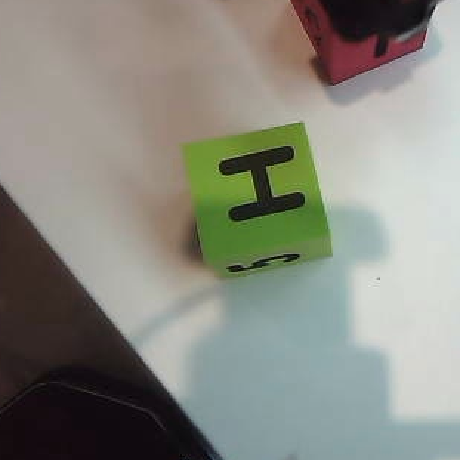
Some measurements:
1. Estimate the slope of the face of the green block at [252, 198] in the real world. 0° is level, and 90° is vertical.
0°.
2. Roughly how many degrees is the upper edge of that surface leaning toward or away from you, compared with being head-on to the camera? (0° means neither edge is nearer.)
Away from me by 15°.
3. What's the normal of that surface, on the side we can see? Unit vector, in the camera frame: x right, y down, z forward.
[-0.14, -0.21, -0.97]
